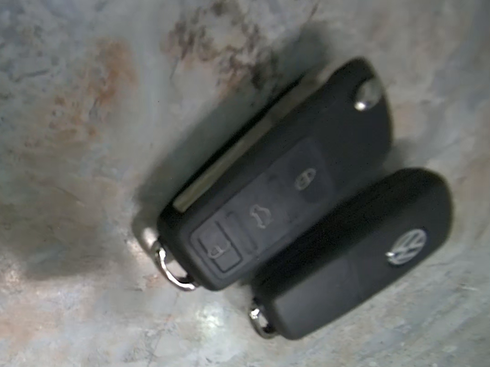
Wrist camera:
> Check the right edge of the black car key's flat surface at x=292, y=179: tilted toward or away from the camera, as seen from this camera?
away
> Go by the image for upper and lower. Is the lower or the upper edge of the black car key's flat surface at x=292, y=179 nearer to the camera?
upper
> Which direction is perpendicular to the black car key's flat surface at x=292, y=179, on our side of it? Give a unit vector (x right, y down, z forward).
x=0.55, y=0.27, z=-0.79
